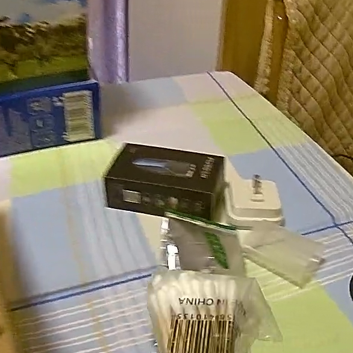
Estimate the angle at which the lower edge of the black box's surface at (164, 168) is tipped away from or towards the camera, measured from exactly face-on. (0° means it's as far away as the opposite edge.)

55° towards the camera

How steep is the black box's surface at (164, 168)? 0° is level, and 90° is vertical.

1°

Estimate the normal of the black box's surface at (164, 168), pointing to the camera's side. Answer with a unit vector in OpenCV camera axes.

[0.03, -0.81, -0.58]

